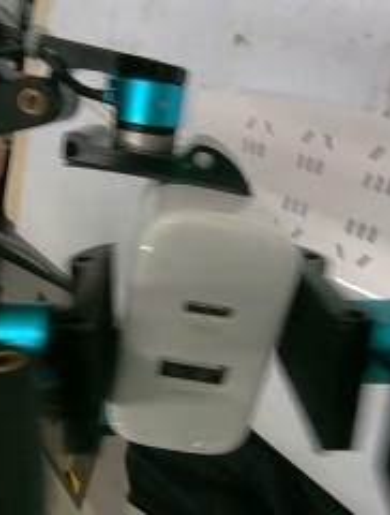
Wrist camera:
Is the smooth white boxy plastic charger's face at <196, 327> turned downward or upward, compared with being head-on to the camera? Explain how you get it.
Normal (right, down, forward): (0.08, 0.31, -0.95)
Result: down
